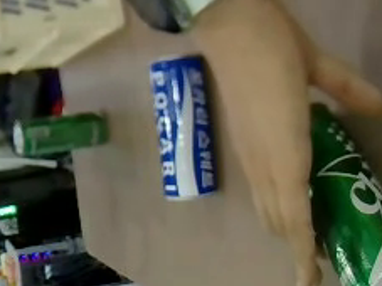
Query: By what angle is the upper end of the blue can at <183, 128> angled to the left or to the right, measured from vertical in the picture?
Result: to the left by 8°
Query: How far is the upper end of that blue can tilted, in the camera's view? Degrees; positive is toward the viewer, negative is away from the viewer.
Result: 2
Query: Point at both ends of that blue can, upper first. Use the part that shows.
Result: <172, 58> and <191, 198>
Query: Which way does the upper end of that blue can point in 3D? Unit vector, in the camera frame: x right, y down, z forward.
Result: x=-0.13, y=-0.99, z=-0.05
